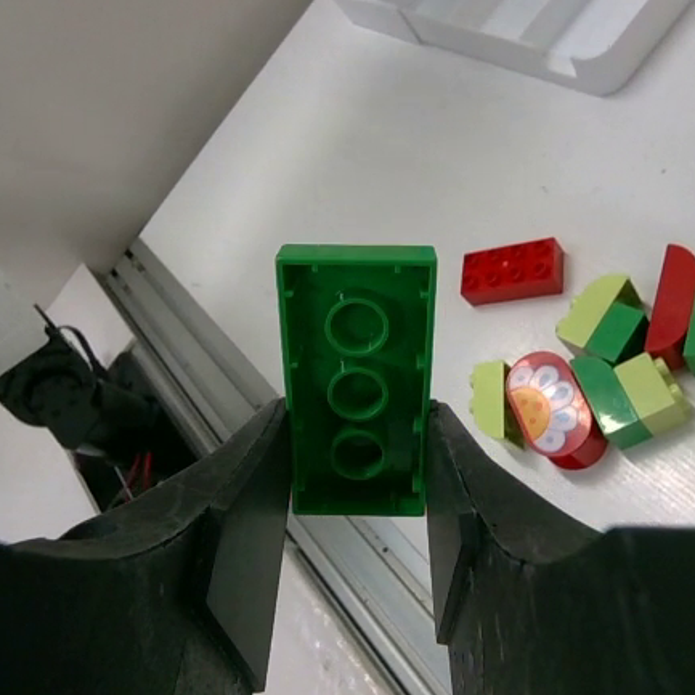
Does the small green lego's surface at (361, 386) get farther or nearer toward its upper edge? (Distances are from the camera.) Nearer
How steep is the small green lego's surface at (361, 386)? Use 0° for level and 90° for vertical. 59 deg
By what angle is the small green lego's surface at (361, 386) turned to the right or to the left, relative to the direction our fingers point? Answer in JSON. {"direction": "right", "degrees": 2}
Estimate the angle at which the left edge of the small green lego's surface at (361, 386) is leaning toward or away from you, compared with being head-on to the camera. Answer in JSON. {"direction": "none", "degrees": 0}
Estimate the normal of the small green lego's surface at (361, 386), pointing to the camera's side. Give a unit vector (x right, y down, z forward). x=-0.03, y=0.42, z=-0.91
